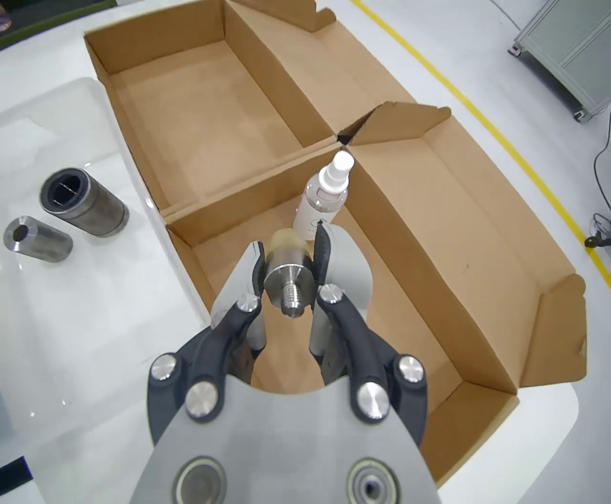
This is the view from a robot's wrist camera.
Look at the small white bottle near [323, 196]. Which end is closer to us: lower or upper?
The upper end
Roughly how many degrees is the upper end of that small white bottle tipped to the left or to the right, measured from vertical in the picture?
To the right by 32°
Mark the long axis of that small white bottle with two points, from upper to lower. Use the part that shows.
[350, 153] and [298, 236]
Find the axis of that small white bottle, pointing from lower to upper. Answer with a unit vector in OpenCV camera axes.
[0.30, -0.36, -0.88]
